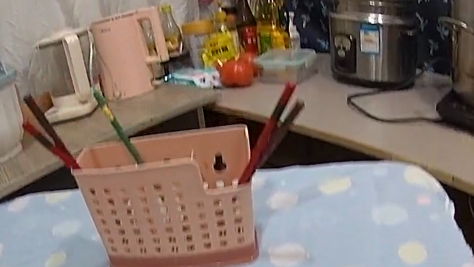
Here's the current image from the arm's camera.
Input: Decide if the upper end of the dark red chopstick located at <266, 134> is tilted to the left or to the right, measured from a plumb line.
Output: to the right
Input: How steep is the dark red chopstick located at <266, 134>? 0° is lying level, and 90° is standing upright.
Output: 61 degrees
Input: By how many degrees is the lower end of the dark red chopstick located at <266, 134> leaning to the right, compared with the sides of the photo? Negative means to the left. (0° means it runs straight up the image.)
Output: -26
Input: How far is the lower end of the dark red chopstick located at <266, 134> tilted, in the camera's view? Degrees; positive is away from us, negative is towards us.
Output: 32
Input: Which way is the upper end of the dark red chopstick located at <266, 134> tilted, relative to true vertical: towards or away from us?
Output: towards us
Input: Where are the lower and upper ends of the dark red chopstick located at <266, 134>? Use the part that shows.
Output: <241, 185> and <291, 82>
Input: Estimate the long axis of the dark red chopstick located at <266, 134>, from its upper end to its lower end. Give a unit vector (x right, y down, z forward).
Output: (-0.33, 0.78, 0.54)
